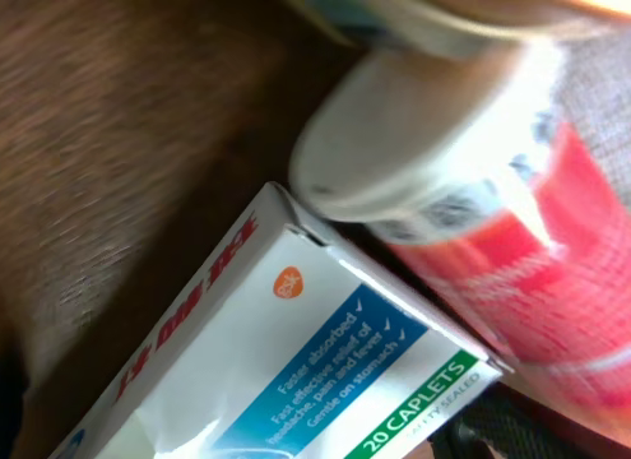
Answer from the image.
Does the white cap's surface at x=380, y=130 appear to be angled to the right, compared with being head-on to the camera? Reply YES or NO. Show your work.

Normal (right, down, forward): (-0.67, -0.36, -0.65)
Result: NO

